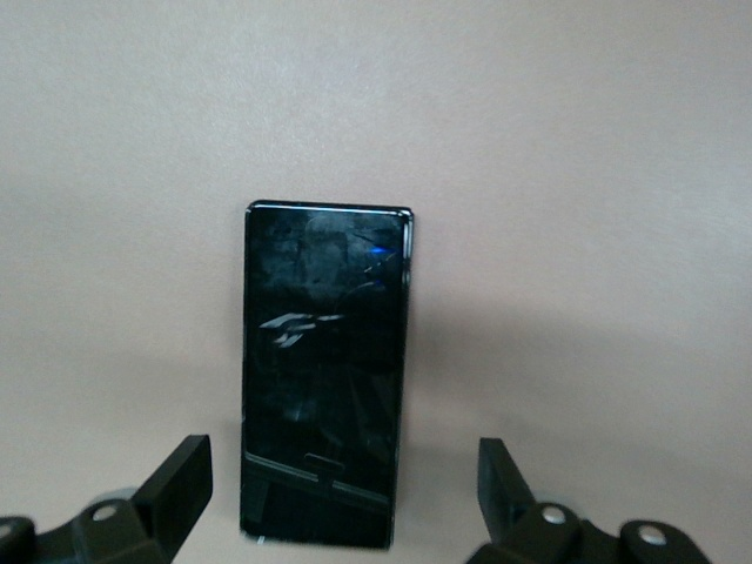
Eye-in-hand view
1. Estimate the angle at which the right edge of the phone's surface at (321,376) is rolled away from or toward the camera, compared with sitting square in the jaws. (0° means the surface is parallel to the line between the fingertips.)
Toward the camera by 2°.
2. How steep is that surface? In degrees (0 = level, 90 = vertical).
1°.
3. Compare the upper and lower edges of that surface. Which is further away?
The lower edge.
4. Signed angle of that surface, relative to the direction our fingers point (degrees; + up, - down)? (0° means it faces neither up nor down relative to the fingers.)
-1
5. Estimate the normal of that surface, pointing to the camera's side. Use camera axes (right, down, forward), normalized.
(-0.03, 0.13, -0.99)
